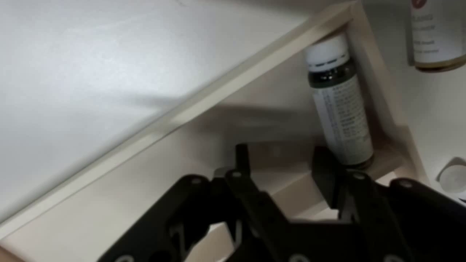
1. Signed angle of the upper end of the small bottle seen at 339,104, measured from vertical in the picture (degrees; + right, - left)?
-15
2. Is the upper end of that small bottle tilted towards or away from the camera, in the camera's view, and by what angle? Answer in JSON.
{"direction": "towards", "degrees": 28}
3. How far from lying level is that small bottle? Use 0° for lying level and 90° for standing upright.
2 deg
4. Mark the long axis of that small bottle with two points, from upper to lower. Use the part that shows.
322,38 and 356,169
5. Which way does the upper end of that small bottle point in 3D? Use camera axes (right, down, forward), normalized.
x=-0.39, y=-0.82, z=-0.41
